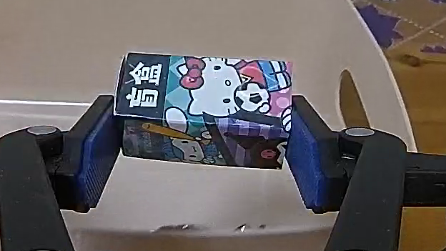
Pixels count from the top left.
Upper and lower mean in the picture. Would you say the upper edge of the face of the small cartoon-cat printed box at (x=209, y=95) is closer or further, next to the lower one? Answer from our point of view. further
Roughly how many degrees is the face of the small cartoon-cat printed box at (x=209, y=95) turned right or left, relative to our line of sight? right by 1 deg
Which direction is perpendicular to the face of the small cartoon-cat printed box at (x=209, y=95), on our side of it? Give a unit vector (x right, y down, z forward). (0.04, -0.55, -0.84)
